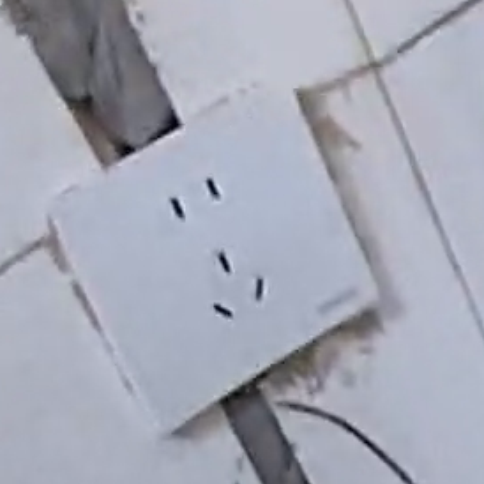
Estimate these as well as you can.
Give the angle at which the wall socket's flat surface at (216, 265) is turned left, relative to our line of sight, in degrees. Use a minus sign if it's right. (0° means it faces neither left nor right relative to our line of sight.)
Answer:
-7
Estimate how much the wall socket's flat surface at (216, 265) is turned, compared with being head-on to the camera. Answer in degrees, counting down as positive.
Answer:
-5
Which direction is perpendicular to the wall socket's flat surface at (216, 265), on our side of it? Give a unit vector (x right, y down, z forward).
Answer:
(0.15, -0.11, -0.98)
